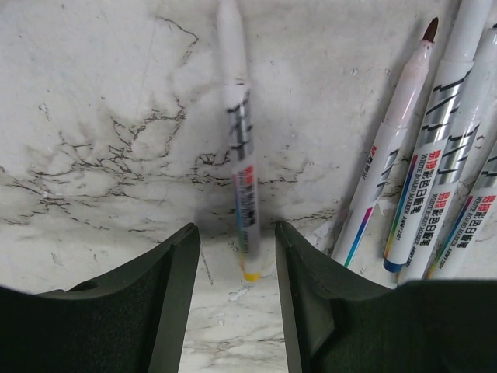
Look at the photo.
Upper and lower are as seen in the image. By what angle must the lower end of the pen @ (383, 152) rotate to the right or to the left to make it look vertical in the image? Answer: Turn it right by 22 deg.
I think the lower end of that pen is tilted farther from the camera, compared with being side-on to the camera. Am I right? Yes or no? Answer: Yes.
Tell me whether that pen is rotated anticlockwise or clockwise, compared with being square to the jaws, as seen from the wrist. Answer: Clockwise.
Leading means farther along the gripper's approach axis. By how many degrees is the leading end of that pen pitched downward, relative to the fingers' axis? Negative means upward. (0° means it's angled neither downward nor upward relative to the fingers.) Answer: -69
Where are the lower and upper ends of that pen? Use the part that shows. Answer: (339, 264) and (436, 18)
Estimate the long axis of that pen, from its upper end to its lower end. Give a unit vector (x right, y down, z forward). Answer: x=-0.16, y=0.87, z=0.47
